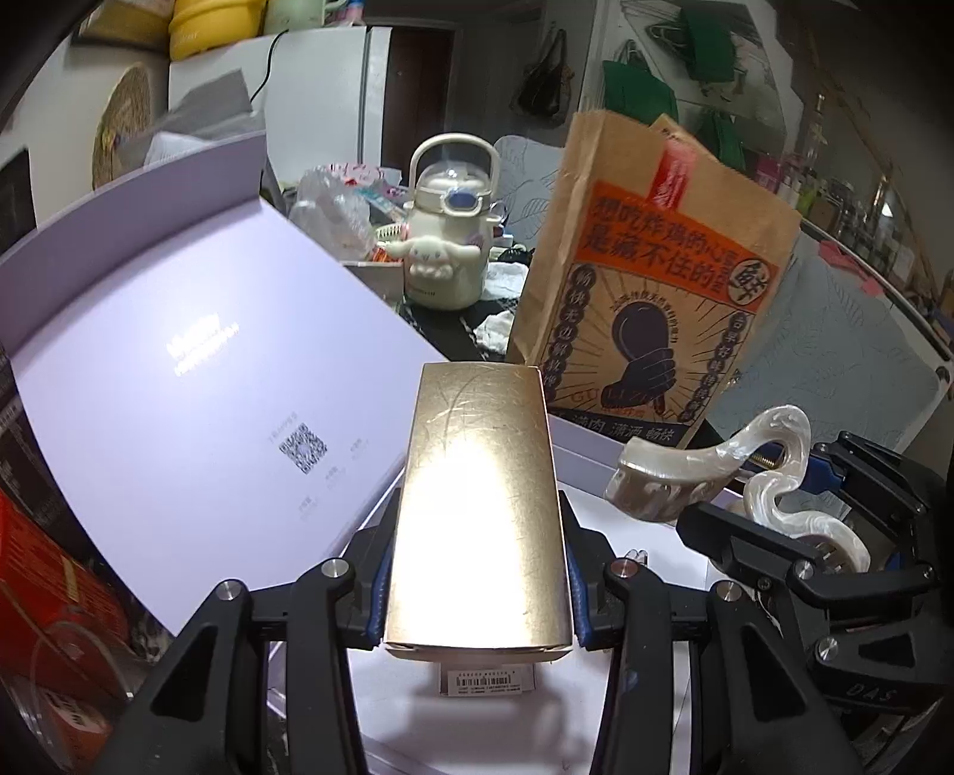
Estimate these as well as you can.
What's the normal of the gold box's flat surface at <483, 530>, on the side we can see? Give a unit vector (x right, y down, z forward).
(0.05, -0.73, -0.69)
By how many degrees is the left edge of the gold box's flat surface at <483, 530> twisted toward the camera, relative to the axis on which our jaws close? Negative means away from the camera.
2
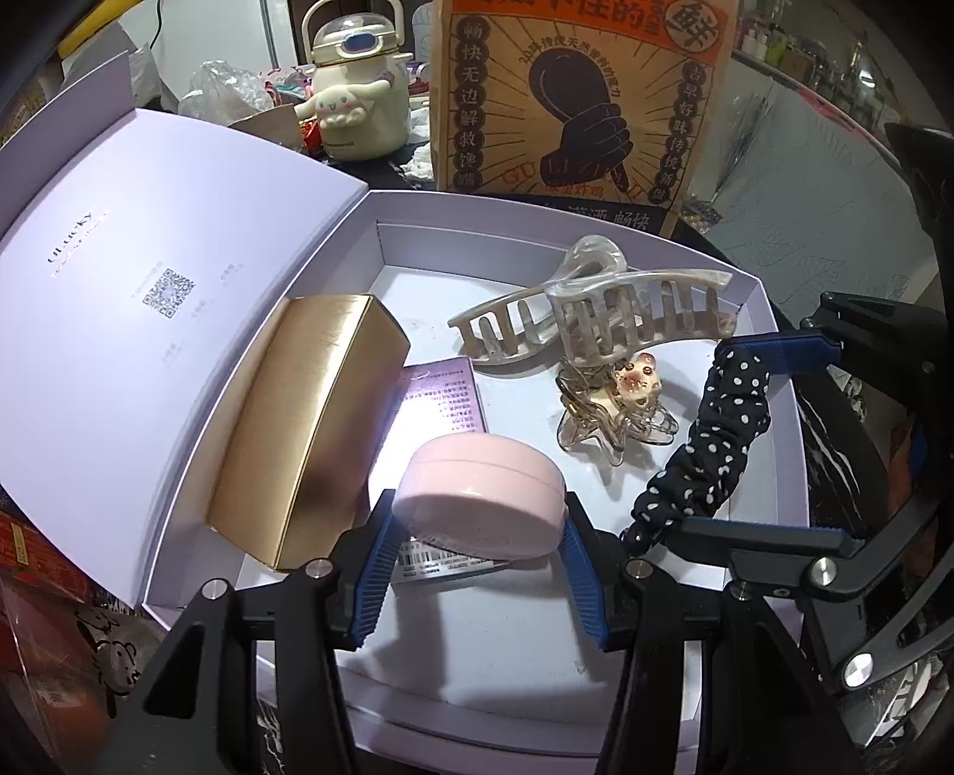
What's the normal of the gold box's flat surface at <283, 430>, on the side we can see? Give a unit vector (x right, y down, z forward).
(-0.20, -0.42, -0.88)
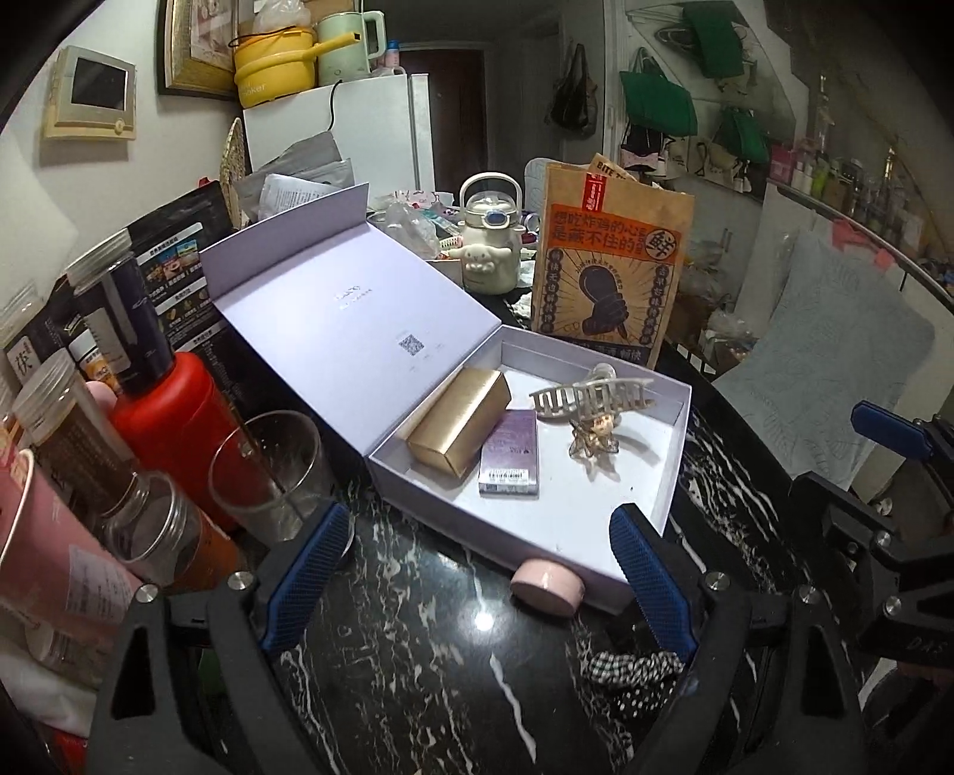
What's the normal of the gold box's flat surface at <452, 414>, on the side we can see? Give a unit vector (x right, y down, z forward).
(-0.27, -0.72, -0.64)
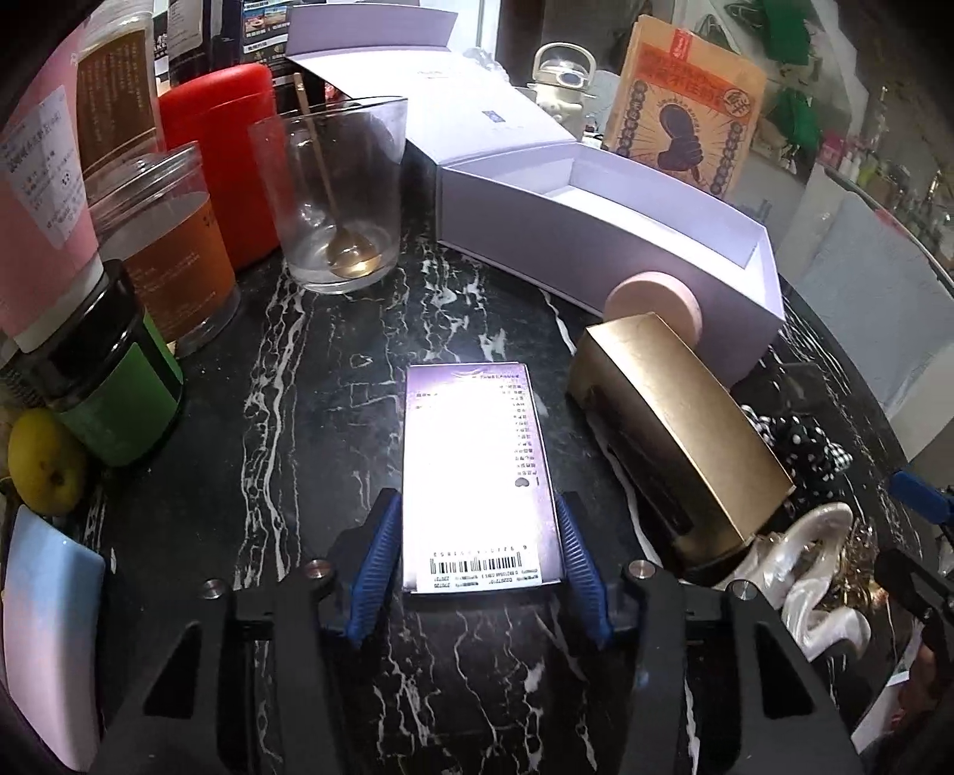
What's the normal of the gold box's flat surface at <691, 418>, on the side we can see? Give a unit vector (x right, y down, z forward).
(0.06, -0.63, -0.77)
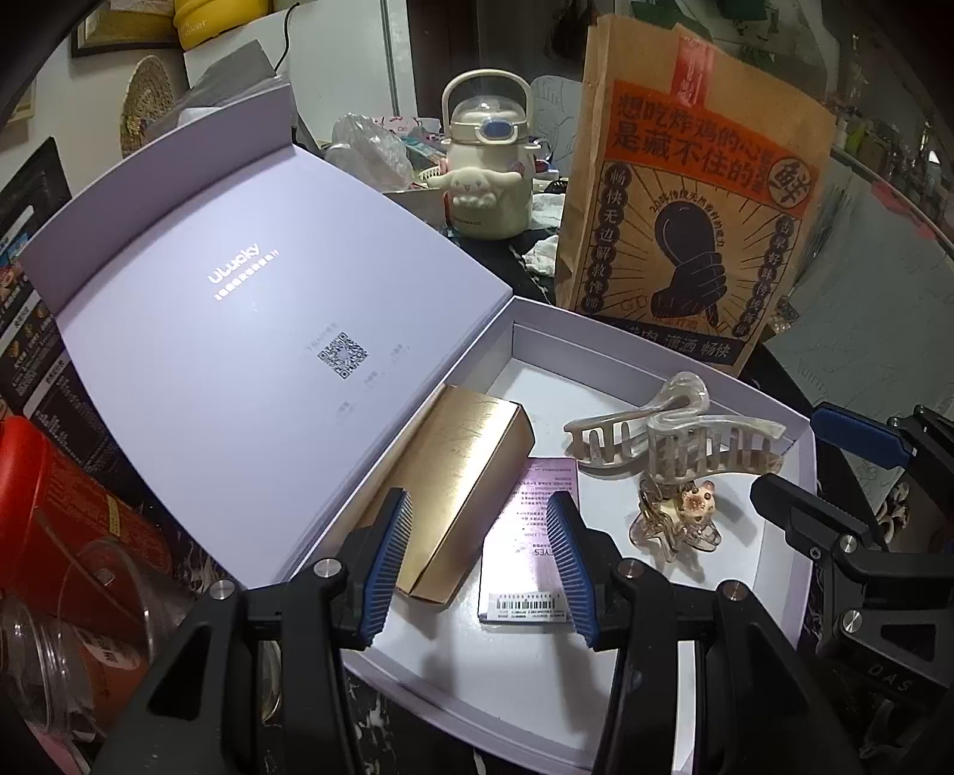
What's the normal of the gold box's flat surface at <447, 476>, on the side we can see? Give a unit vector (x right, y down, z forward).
(-0.26, -0.59, -0.76)
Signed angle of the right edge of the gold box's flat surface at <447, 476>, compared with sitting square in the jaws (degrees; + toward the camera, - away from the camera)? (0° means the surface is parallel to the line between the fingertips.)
16
